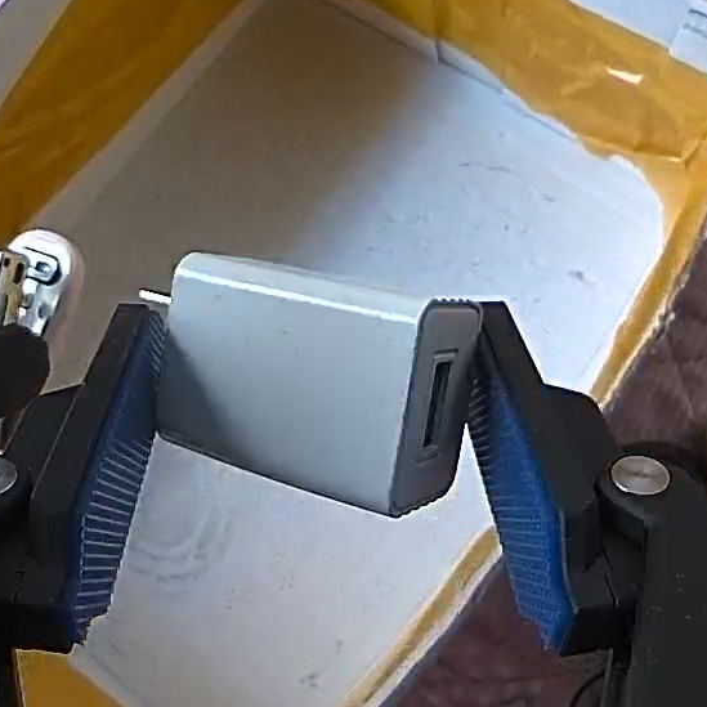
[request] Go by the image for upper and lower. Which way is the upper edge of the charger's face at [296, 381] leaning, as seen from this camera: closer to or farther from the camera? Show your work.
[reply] Normal (right, down, forward): [-0.46, 0.10, -0.88]
Result: Closer
